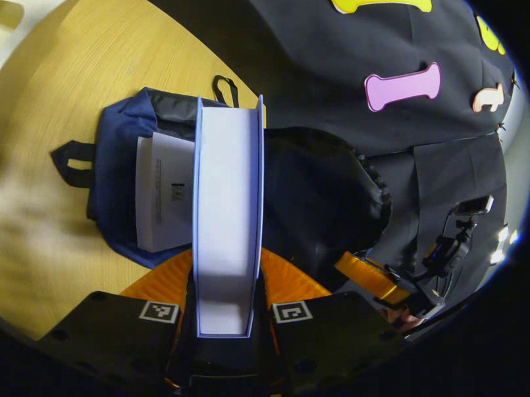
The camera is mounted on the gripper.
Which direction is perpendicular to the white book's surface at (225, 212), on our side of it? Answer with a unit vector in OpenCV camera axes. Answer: (0.16, 0.03, -0.99)
